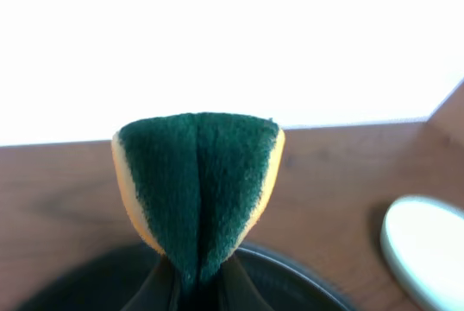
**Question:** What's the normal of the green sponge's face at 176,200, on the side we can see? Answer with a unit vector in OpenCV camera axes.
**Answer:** [0.12, -0.22, -0.97]

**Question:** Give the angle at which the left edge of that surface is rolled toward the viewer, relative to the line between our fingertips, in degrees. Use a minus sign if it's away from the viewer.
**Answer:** 0

